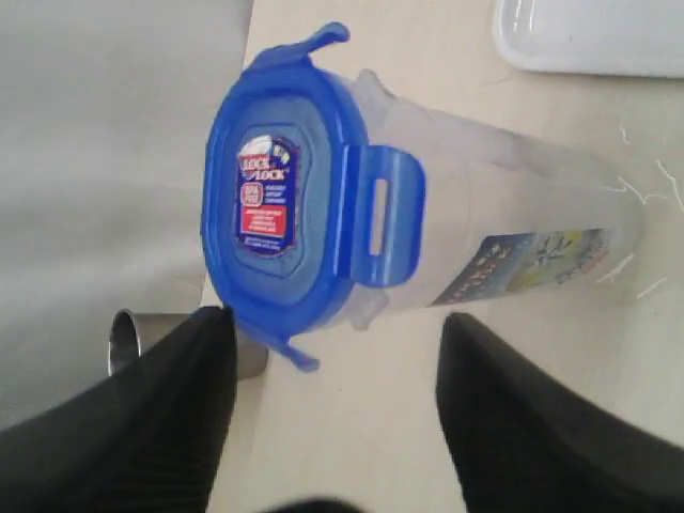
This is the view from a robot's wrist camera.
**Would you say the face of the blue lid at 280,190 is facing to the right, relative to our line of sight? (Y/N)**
N

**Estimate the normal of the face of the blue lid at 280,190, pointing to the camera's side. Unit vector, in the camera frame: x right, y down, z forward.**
(-0.78, 0.05, -0.62)

